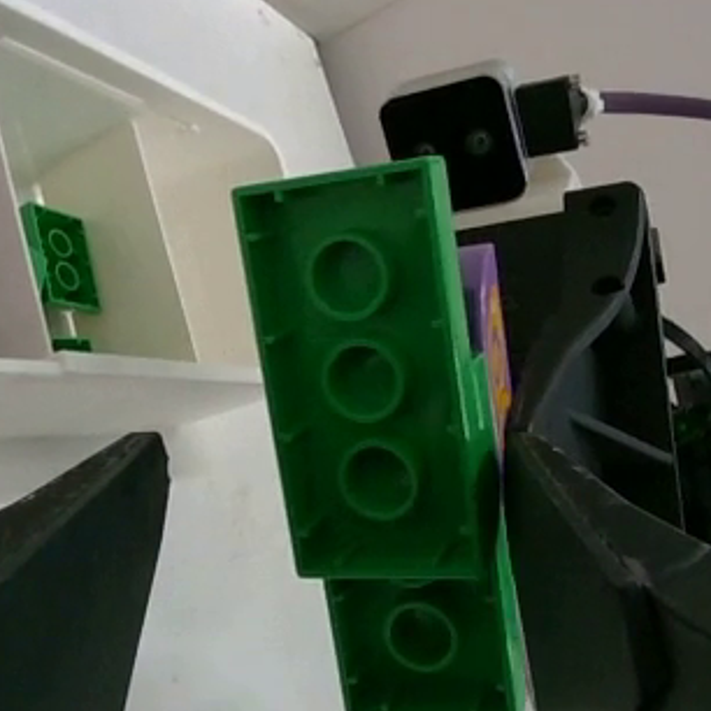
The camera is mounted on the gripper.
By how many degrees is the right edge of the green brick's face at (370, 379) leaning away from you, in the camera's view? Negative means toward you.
-15
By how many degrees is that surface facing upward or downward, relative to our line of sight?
13° down
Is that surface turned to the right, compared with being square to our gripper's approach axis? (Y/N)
N
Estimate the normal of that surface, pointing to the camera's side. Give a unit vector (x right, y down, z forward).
x=-0.28, y=0.19, z=-0.94
